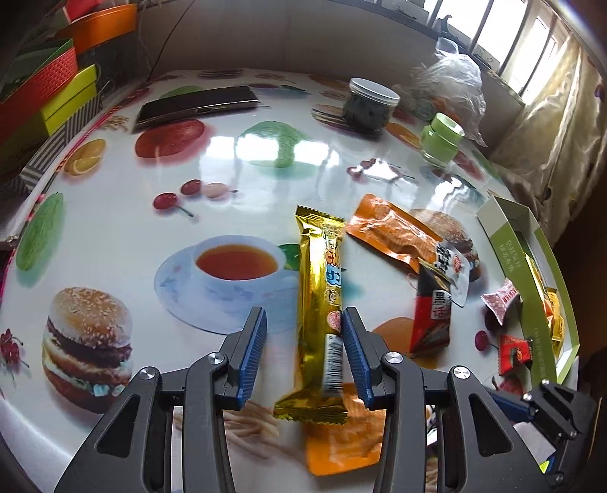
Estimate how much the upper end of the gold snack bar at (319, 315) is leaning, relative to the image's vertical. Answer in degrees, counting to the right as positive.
1

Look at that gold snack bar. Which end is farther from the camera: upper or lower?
the upper end

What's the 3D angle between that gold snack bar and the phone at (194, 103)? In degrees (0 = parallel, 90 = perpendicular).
63 deg

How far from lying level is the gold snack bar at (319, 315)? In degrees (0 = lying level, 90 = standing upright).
3 deg

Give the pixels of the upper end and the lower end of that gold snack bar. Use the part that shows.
(319, 206) and (317, 423)

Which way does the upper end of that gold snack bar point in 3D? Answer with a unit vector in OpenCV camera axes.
[0.04, -0.81, 0.59]

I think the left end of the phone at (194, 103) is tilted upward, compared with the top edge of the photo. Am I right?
nope

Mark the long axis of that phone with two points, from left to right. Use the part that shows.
(132, 120) and (258, 94)

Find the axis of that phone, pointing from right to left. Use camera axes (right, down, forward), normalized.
[-0.90, 0.26, -0.36]

